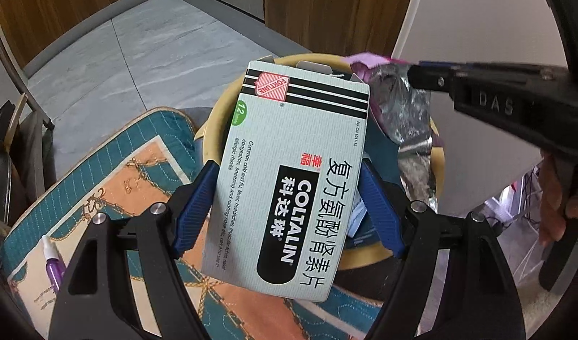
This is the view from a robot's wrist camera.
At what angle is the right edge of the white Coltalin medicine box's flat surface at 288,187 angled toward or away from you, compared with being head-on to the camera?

0°

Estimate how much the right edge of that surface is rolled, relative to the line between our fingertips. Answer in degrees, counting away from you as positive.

-1

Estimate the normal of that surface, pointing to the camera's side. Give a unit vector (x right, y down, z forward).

x=0.01, y=-0.03, z=-1.00

